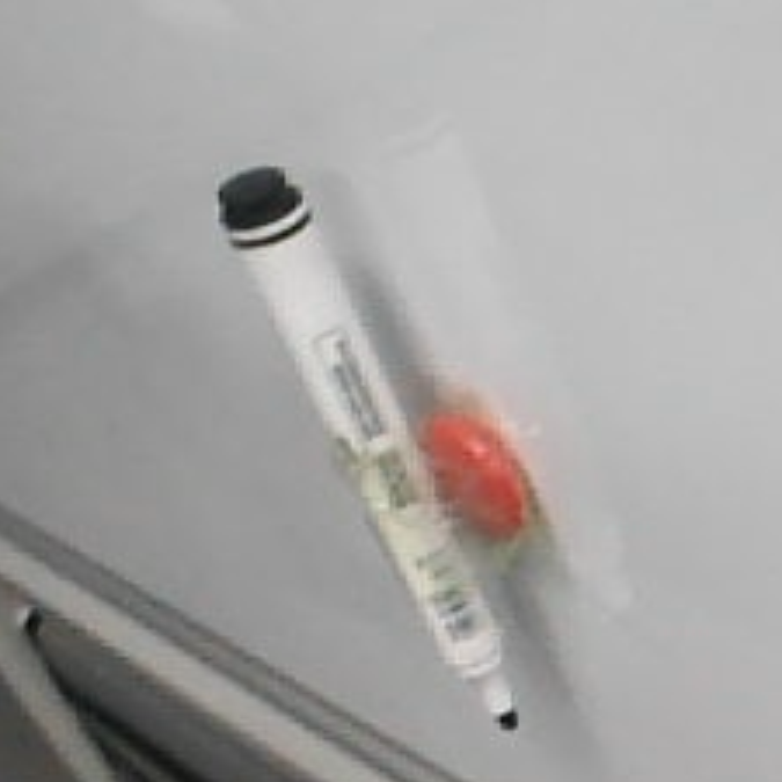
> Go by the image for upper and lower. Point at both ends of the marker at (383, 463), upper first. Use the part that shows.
(241, 172) and (511, 728)
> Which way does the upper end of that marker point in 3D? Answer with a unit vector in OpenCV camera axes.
(-0.34, -0.80, -0.49)
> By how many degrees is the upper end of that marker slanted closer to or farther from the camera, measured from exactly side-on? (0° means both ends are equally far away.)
closer to the camera by 32 degrees
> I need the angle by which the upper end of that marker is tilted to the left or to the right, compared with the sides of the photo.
to the left by 26 degrees
